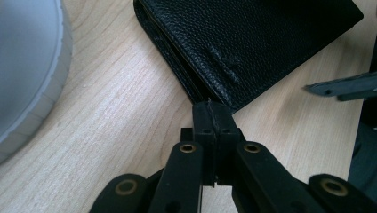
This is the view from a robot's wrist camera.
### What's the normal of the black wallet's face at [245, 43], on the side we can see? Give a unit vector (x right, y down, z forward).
(0.29, -0.24, -0.93)

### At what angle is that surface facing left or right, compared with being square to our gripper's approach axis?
20° right

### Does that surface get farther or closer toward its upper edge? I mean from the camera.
farther

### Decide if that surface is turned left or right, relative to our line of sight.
right

